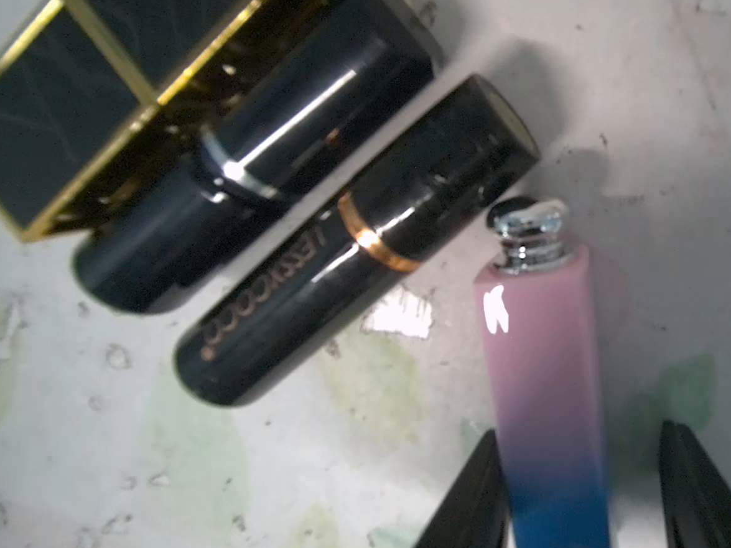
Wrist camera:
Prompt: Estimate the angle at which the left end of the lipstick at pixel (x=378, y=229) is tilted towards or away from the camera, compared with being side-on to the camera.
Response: away by 33°

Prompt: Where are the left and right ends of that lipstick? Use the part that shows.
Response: (x=196, y=396) and (x=512, y=107)

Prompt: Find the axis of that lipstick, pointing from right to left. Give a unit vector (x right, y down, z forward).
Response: (-0.62, 0.57, 0.53)

